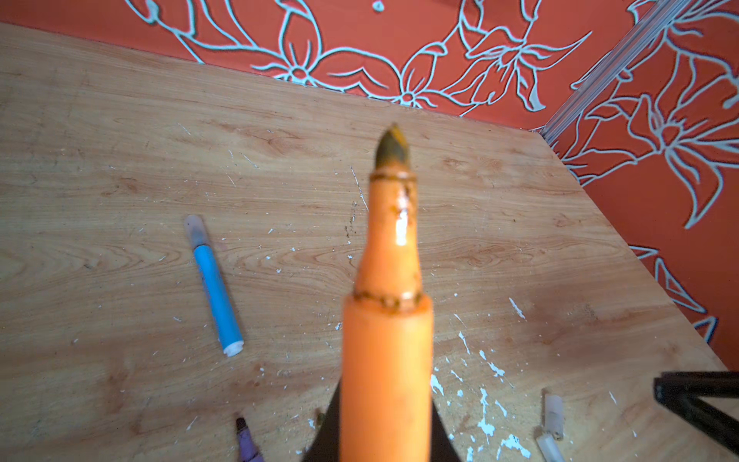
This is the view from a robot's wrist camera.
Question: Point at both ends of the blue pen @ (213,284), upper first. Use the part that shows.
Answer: (192,214) and (234,354)

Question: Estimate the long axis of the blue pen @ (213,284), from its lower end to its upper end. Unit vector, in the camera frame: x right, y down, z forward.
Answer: (-0.51, -0.77, 0.38)

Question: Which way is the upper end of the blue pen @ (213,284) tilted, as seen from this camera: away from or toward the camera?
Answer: Away

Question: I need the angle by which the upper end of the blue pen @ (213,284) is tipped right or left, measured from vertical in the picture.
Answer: Left by 17 degrees

